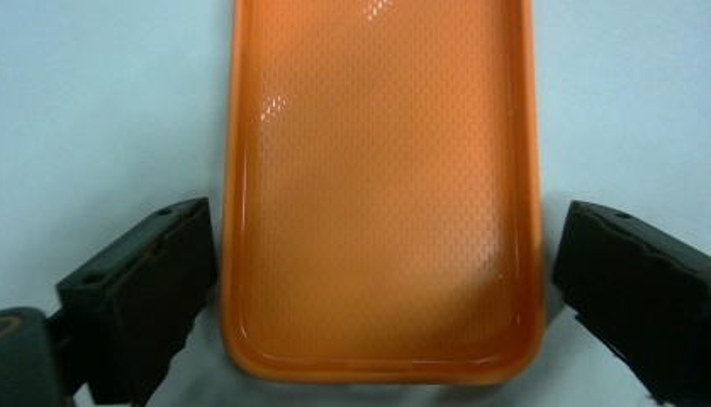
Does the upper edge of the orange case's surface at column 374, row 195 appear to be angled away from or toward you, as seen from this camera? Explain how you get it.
Normal (right, down, forward): (0.01, -0.12, -0.99)
Result: Away from me
